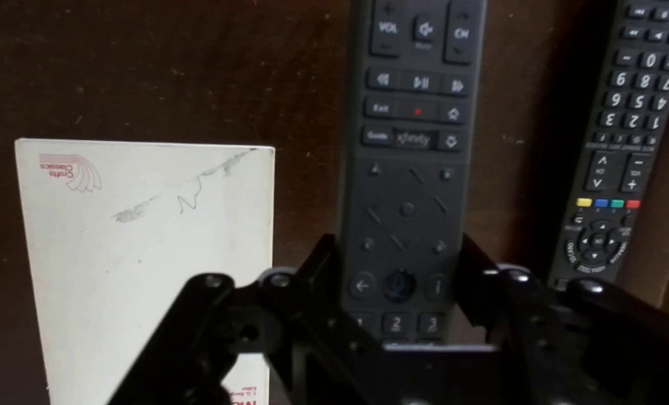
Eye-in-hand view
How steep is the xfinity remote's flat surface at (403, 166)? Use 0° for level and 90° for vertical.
9°.
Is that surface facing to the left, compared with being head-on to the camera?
No.
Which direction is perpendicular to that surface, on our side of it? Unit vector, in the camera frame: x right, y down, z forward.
[0.18, 0.12, -0.98]
